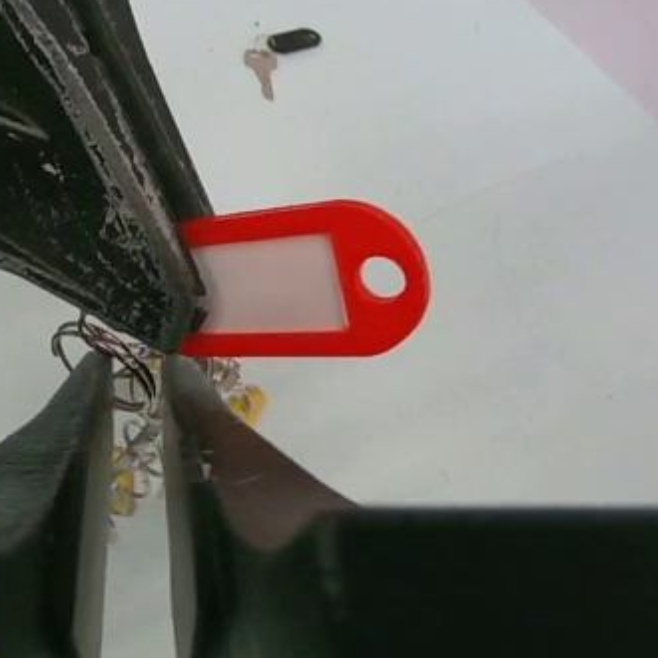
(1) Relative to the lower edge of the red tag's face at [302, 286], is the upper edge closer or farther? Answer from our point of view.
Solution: Closer
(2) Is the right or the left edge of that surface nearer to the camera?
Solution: The right edge
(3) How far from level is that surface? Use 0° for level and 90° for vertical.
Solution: 66 degrees
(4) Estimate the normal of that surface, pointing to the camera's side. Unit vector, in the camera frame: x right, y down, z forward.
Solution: x=-0.37, y=0.33, z=-0.87
